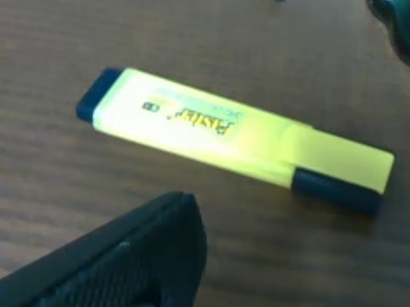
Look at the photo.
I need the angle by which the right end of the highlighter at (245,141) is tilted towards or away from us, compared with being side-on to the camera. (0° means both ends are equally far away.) 17° towards
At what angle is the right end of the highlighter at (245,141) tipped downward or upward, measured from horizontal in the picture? 18° down
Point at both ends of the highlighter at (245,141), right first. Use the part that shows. (386,186) and (85,89)
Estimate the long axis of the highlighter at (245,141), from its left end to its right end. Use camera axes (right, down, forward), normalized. [0.88, 0.34, -0.33]
